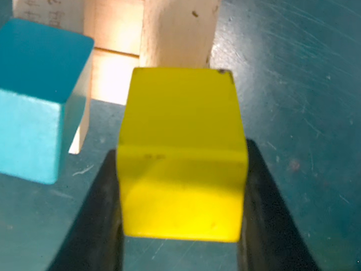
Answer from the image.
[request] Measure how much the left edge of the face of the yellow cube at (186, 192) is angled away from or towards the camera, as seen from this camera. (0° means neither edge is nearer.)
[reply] Towards by 1 deg
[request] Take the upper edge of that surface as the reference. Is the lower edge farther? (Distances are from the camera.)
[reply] Yes
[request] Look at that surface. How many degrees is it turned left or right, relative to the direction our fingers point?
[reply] Left by 2 deg
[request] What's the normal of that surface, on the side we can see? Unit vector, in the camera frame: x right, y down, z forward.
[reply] (0.00, 0.66, -0.75)
